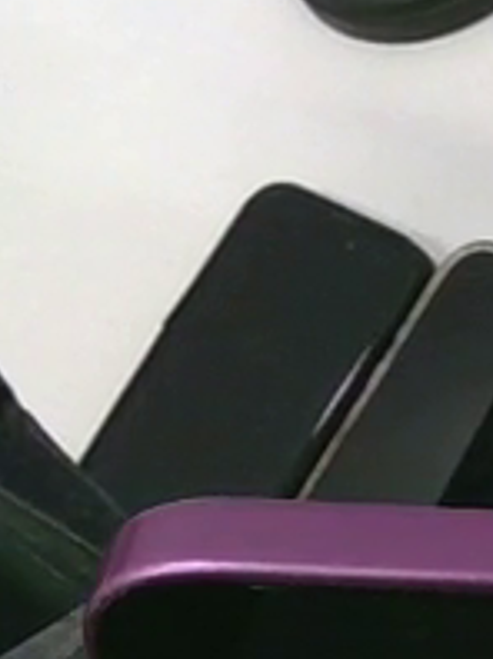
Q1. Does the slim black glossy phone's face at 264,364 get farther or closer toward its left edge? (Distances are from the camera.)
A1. farther

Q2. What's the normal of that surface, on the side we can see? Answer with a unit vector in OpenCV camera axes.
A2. [-0.52, -0.39, -0.76]

